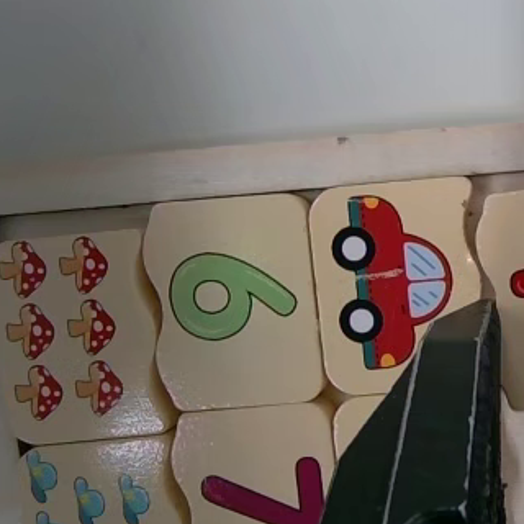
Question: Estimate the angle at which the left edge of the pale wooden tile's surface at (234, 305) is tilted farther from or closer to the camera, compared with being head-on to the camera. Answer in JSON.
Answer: {"direction": "farther", "degrees": 24}

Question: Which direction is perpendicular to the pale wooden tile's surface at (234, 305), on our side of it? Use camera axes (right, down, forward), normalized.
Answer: x=-0.37, y=0.05, z=-0.93

